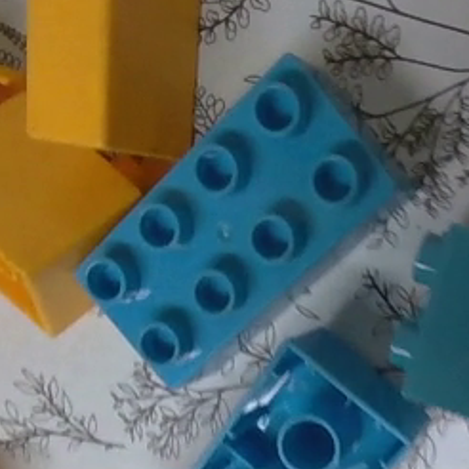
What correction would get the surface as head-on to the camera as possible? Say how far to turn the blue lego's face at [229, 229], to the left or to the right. Turn it 25 degrees to the right
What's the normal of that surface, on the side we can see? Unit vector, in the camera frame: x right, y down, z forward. [-0.42, 0.04, -0.91]
